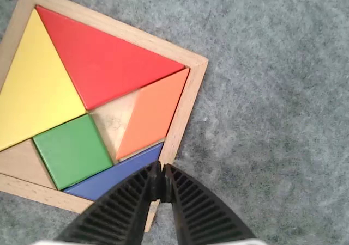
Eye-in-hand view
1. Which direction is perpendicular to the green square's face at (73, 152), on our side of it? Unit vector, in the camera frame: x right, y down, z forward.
(0.13, -0.02, -0.99)
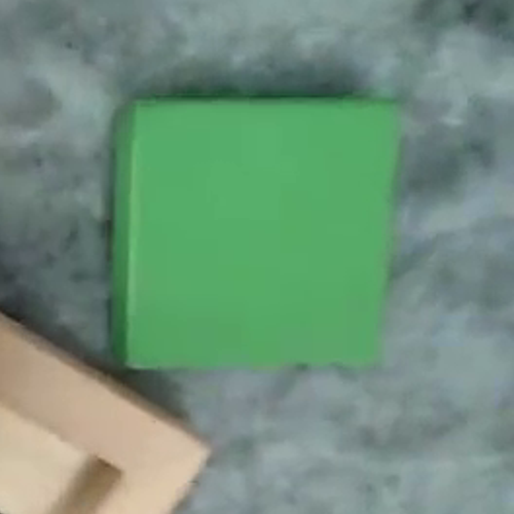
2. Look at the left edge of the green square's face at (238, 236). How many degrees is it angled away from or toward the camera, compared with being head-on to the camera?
22° toward the camera
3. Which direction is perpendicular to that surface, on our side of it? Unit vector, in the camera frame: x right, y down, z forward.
(0.39, 0.13, -0.91)
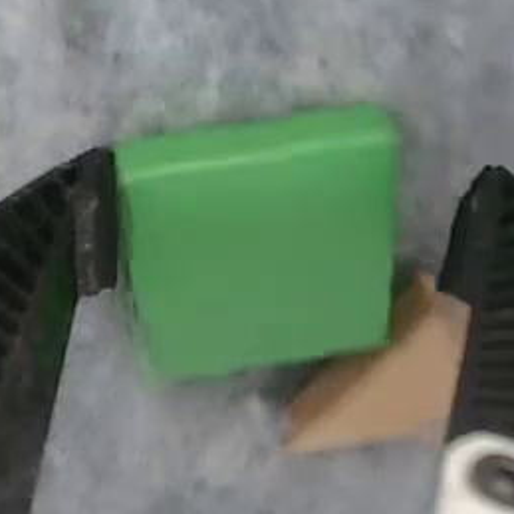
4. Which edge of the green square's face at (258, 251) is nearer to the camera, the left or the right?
the left edge
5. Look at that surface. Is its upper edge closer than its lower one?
yes
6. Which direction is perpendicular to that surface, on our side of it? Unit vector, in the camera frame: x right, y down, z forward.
(0.15, 0.61, -0.77)
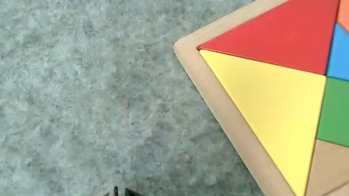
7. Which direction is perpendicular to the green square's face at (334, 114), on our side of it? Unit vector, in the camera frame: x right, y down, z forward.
(0.00, -0.38, -0.92)
